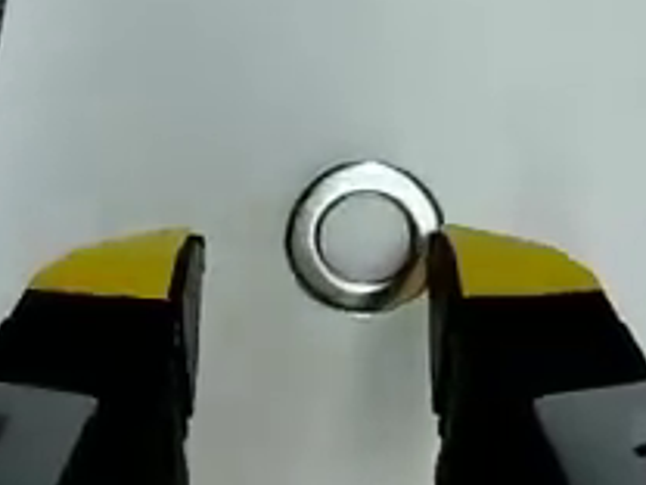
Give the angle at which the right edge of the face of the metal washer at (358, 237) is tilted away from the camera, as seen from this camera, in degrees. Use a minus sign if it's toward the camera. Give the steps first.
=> Normal (right, down, forward): [0.03, -0.01, -1.00]
Result: 5
